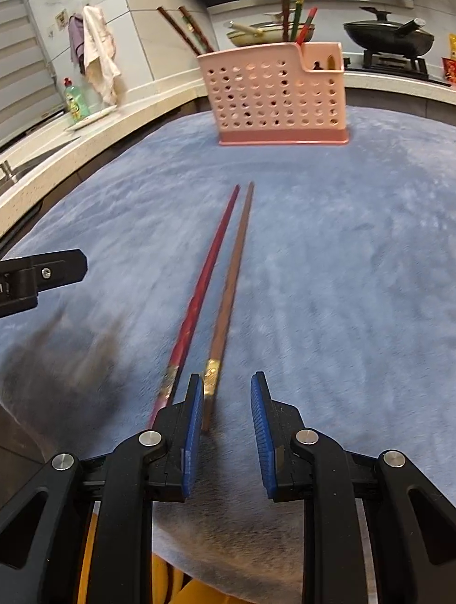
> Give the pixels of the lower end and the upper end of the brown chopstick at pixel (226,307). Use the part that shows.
(201,431) and (251,182)
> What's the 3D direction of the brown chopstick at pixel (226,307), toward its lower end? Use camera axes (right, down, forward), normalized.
(-0.15, 0.77, -0.62)
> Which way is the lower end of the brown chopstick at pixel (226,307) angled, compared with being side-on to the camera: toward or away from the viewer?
Toward.
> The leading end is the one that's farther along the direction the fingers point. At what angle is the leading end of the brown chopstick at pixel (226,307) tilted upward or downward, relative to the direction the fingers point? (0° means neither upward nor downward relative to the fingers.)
Up by 38°.
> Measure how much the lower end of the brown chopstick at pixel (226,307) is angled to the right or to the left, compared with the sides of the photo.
Left by 11°.
